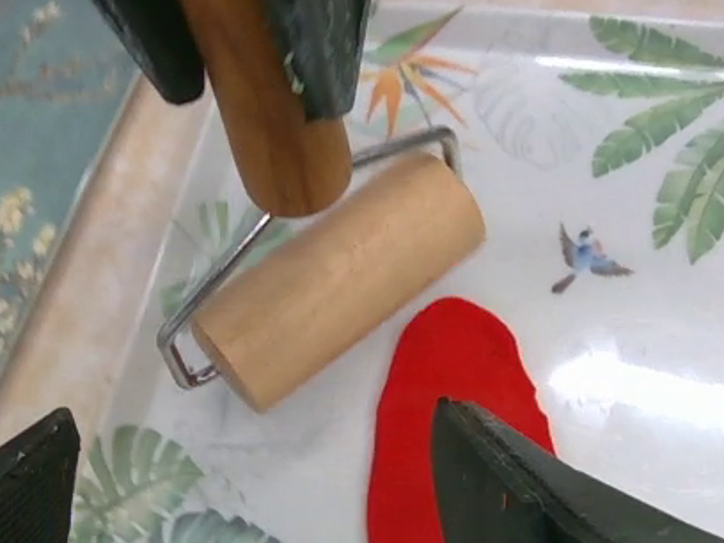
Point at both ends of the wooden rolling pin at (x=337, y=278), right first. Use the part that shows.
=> (x=463, y=182) and (x=217, y=371)
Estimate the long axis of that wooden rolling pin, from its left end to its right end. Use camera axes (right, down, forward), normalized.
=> [0.77, -0.59, 0.23]
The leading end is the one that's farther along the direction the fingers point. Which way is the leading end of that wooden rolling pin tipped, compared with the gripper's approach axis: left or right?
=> Right
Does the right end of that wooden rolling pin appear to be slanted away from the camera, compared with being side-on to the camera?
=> Yes
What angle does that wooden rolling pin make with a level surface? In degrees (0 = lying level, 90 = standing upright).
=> 4 deg
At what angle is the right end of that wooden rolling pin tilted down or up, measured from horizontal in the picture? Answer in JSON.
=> {"direction": "up", "degrees": 38}
